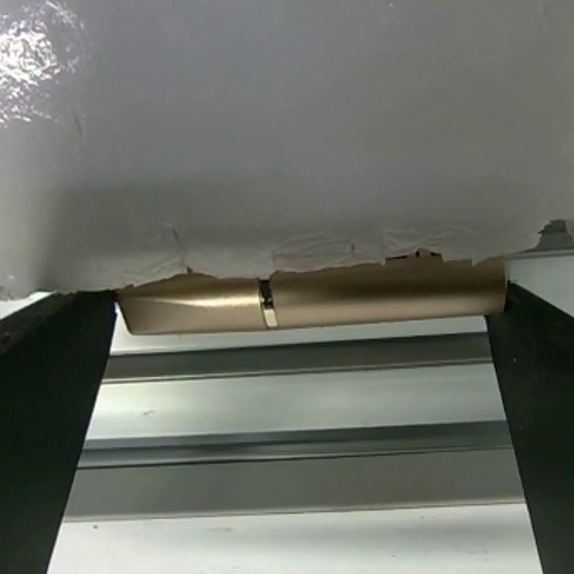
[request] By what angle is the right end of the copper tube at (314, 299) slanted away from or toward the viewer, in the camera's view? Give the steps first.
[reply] Ends: right (505, 281); left (119, 317)
Axis, left to right (right, down, forward): [0.99, -0.09, -0.13]
Result: toward by 5°
